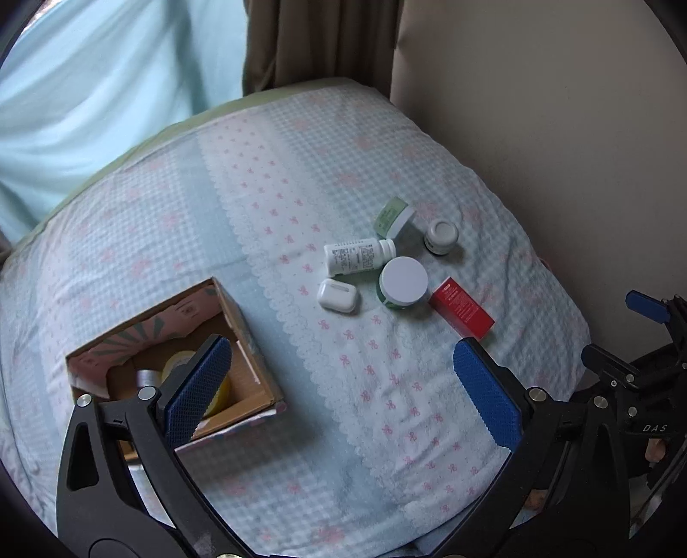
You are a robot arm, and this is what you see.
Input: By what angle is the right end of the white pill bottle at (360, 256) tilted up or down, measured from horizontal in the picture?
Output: Up by 9 deg
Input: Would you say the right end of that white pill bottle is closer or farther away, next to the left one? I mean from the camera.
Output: Farther away
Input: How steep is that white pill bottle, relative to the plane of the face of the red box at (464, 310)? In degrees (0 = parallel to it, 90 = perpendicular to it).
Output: 7 deg
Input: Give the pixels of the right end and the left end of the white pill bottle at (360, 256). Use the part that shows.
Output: (396, 250) and (324, 262)
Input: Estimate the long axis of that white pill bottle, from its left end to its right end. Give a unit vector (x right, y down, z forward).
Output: (0.97, -0.17, 0.16)
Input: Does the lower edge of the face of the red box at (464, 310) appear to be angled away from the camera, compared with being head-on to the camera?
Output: No
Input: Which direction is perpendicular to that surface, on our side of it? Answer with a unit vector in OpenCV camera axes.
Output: (-0.05, -0.39, -0.92)
